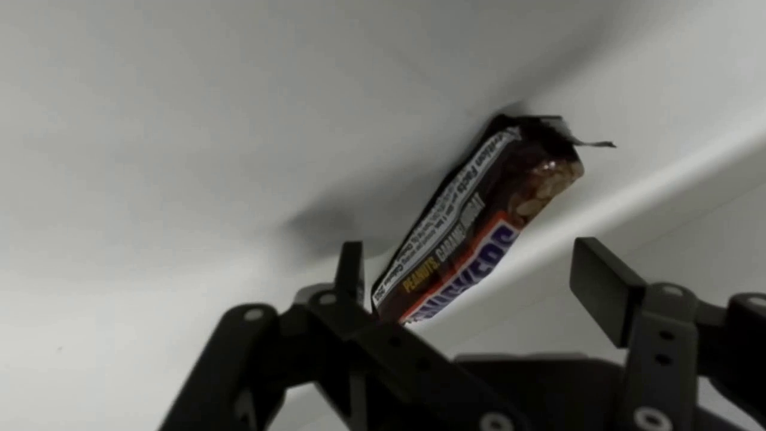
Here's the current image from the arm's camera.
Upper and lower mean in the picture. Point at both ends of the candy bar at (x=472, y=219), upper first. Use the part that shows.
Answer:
(x=565, y=109) and (x=386, y=322)
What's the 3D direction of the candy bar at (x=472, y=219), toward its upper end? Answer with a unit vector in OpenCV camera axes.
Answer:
[0.40, -0.64, -0.66]
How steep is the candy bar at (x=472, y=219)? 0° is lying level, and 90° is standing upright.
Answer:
1°.
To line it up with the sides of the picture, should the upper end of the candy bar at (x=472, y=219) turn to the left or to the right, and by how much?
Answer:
Turn it 40° left.
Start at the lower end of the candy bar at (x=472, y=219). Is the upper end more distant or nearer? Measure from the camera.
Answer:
Nearer.
